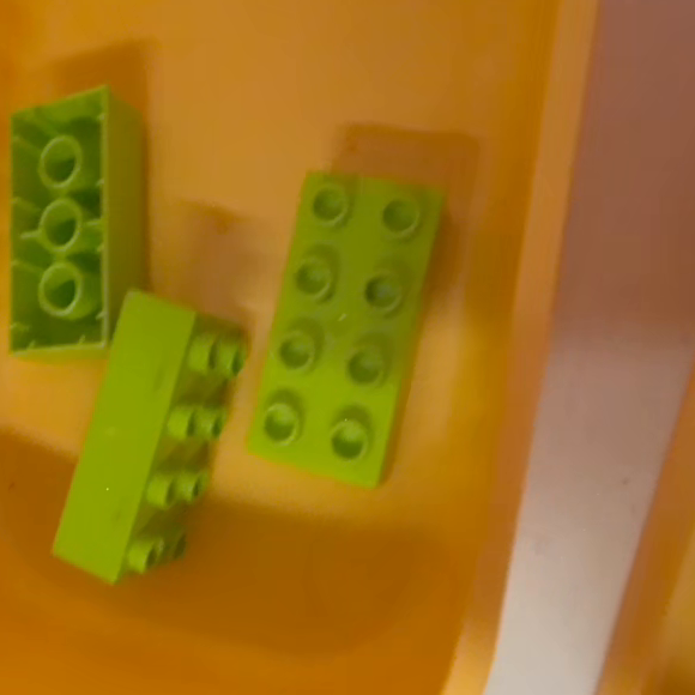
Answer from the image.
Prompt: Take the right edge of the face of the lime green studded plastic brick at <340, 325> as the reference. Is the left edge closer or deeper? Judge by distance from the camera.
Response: deeper

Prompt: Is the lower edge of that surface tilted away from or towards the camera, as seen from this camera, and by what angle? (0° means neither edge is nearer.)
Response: 8° towards

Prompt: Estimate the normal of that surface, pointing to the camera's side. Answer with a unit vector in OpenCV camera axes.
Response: [-0.20, -0.11, -0.97]

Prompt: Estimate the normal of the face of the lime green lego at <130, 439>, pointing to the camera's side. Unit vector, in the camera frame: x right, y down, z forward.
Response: [-0.20, -0.10, -0.97]

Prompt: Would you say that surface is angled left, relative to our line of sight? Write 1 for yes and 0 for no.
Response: 1

